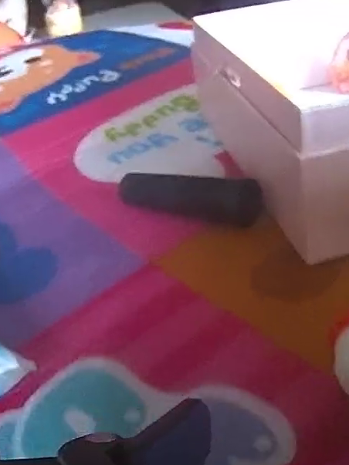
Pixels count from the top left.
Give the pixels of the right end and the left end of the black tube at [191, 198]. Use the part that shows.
[265, 207] and [117, 189]
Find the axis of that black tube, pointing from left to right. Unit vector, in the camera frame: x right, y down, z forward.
x=0.81, y=0.13, z=-0.58
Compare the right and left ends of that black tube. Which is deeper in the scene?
The left end
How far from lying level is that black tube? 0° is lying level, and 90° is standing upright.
3°
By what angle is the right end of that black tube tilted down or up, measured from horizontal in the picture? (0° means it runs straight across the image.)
7° down
